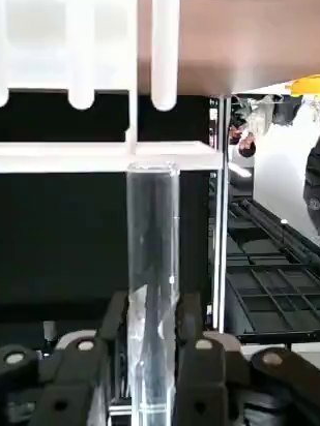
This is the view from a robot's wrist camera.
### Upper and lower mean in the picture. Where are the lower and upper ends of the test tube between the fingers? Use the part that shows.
(149, 425) and (154, 163)

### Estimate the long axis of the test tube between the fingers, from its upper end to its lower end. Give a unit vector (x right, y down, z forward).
[-0.02, 0.98, 0.20]

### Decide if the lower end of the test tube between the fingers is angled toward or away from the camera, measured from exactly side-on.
away from the camera

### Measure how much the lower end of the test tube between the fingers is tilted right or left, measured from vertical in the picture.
left by 1°

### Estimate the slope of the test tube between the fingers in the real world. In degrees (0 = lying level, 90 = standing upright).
88°

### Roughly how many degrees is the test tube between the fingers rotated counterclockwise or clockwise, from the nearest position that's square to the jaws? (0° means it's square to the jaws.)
clockwise by 2°

